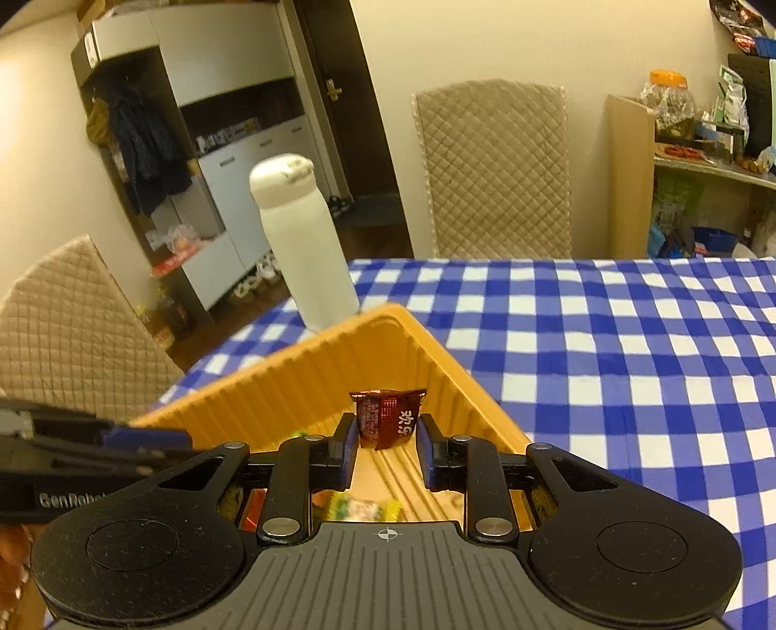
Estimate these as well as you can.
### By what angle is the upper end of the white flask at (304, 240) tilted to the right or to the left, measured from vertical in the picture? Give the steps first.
Ends: upper (276, 155); lower (334, 325)
Result: Left by 19 deg

